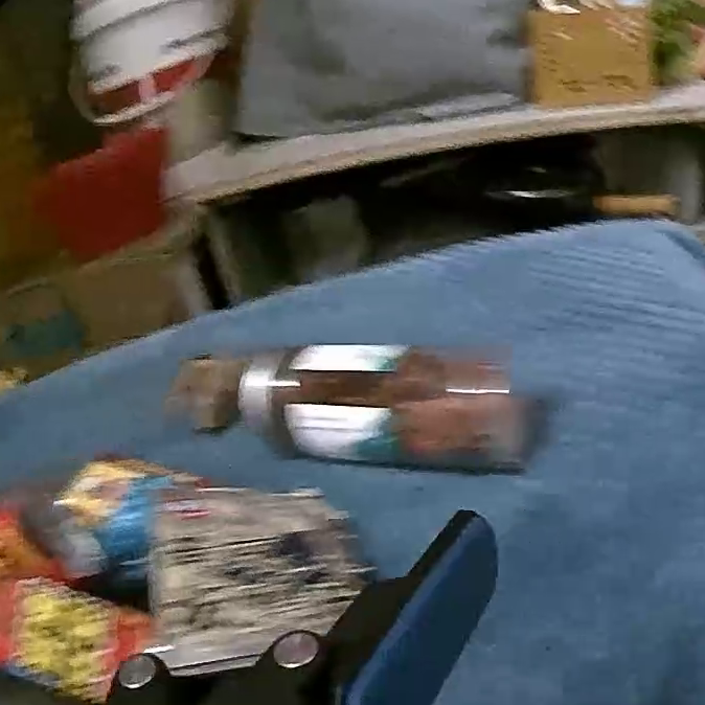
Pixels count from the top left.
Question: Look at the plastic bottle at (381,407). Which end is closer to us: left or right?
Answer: The right end

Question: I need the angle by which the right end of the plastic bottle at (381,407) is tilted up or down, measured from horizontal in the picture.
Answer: Down by 5°

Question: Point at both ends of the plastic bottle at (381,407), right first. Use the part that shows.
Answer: (529,418) and (237,393)

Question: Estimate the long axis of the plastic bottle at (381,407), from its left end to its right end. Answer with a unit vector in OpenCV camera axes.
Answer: (0.87, 0.05, -0.48)

